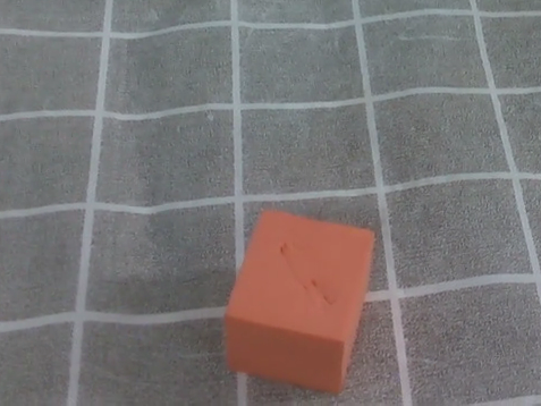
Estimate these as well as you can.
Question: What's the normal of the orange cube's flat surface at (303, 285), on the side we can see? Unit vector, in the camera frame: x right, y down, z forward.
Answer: [0.01, -0.56, -0.83]

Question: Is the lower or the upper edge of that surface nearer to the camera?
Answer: lower

